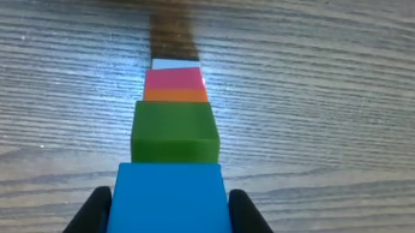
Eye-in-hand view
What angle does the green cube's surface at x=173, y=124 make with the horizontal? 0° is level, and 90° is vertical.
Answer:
85°
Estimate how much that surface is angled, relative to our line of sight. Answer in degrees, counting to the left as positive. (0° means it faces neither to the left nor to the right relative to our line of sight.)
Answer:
-1
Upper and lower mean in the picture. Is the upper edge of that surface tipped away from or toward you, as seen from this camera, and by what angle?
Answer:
away by 59°
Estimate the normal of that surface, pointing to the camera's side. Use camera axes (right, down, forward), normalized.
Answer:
x=0.05, y=-0.87, z=-0.49
